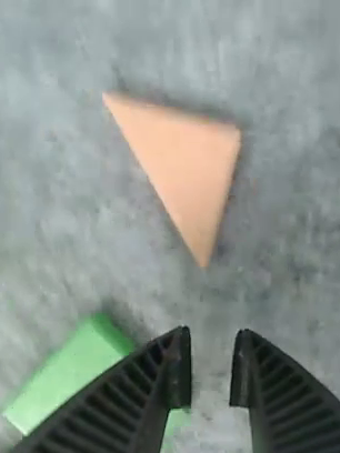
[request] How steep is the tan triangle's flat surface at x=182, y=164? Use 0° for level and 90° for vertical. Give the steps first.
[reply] Normal (right, down, forward): [-0.17, 0.12, -0.98]
Up: [-0.15, 0.07, -0.99]
Result: 3 degrees
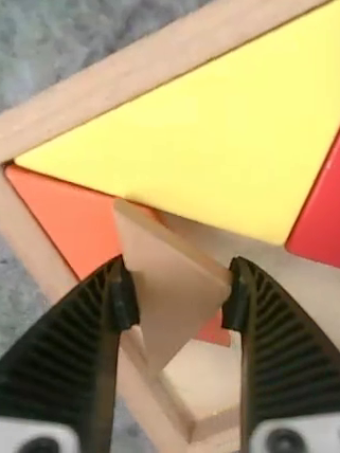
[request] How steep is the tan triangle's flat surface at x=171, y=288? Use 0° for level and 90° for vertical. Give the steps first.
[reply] Normal (right, down, forward): [-0.17, 0.47, -0.87]
Up: [0.03, 0.44, -0.90]
Result: 12 degrees
